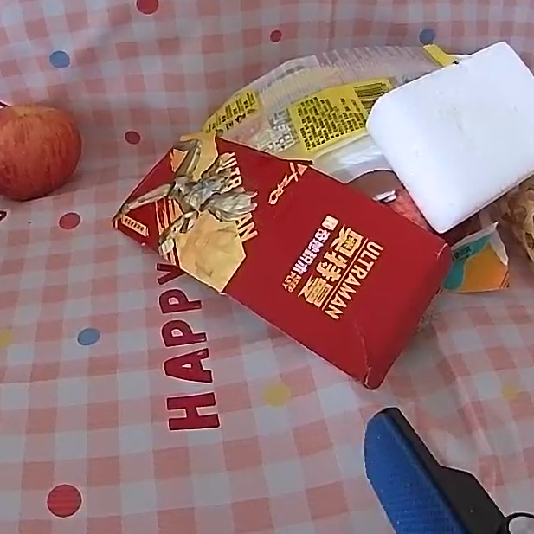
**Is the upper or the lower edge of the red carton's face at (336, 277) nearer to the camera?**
lower

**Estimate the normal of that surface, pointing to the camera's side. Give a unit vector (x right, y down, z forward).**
x=-0.18, y=-0.31, z=-0.93

